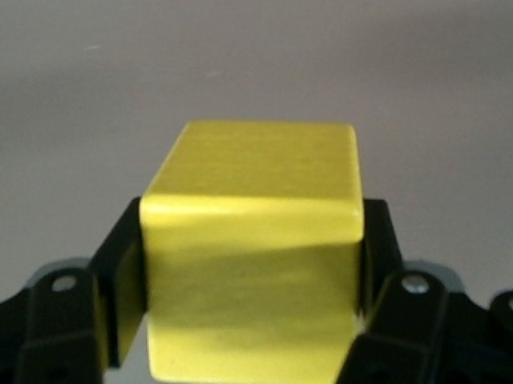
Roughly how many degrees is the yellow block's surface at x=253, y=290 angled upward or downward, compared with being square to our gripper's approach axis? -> Downward by 5 degrees.
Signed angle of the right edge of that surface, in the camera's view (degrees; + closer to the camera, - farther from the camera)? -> 6
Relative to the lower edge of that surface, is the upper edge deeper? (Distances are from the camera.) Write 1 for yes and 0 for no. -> 0
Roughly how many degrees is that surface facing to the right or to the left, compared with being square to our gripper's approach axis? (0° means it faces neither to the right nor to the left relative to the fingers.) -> To the left by 1 degree.
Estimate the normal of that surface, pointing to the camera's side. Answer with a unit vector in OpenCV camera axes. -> (-0.08, 0.47, -0.88)
